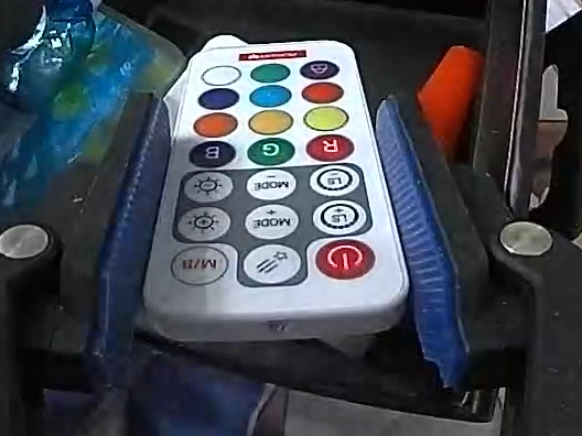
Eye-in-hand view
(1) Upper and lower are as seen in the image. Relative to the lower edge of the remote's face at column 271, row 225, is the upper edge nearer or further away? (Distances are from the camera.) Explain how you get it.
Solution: Normal (right, down, forward): [-0.08, -0.67, -0.74]
Result: Further away.
